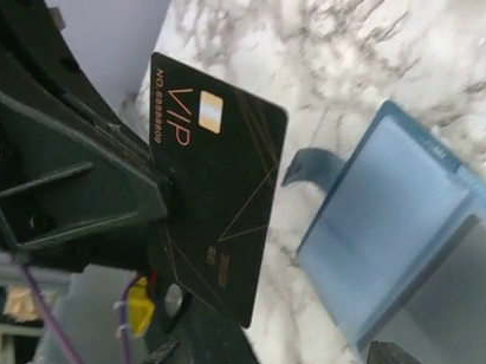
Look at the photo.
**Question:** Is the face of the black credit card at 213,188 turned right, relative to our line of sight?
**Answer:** no

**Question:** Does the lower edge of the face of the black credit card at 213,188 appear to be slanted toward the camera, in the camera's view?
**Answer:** no

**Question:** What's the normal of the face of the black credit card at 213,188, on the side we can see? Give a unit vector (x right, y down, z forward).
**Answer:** x=-0.63, y=0.27, z=-0.73

